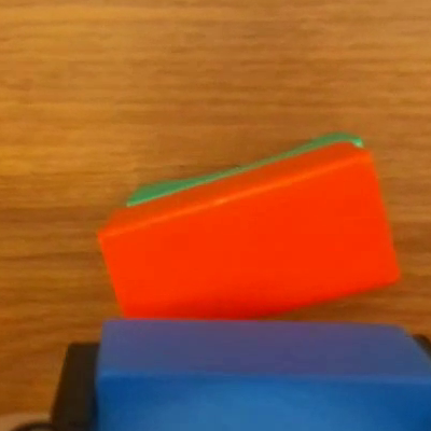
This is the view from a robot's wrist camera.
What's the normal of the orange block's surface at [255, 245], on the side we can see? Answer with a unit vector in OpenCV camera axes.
x=-0.02, y=0.17, z=-0.98

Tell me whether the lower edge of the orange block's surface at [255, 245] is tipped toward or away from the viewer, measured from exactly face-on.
Away.

